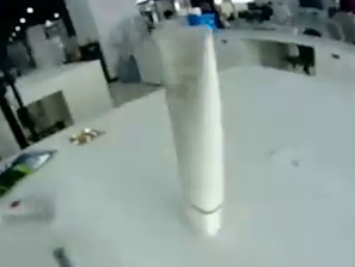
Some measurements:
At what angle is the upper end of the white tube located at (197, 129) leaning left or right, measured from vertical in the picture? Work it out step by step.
Ends: upper (179, 26); lower (203, 235)
Result: 7 degrees left
